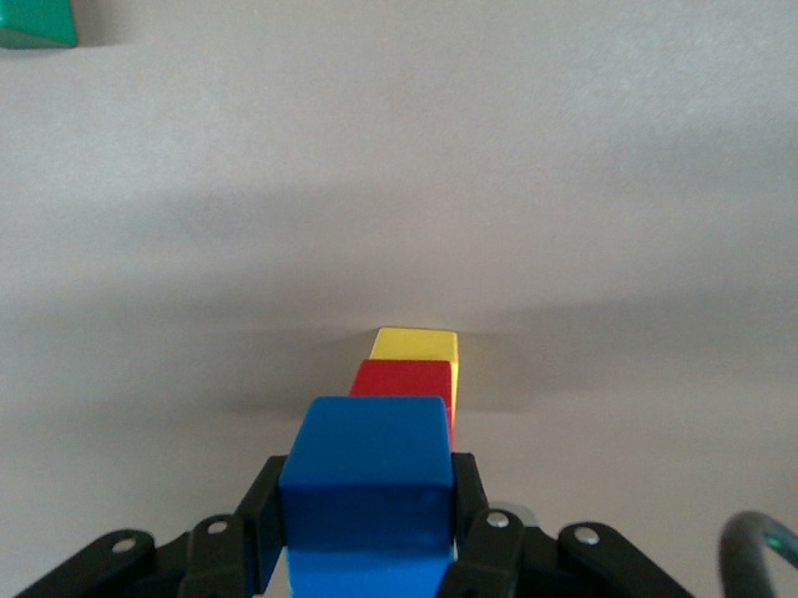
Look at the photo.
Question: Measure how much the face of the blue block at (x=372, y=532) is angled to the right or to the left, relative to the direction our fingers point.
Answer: Left by 1°.

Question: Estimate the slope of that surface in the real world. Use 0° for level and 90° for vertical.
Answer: 6°.

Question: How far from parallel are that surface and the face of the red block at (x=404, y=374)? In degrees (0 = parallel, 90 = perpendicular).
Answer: 87°.

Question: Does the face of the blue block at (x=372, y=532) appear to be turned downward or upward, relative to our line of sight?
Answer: Down.

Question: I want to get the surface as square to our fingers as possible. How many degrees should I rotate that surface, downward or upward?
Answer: Turn it up by 8°.

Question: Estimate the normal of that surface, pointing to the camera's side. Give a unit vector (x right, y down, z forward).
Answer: x=-0.02, y=0.25, z=-0.97

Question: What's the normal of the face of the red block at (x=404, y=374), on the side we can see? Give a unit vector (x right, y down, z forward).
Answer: x=-0.01, y=-0.96, z=-0.29

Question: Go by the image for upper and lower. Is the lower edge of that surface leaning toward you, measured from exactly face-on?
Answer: Yes.

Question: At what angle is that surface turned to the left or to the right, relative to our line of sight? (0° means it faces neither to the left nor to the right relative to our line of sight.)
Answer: 0°.

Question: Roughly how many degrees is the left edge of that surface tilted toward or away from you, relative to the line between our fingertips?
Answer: 0°.

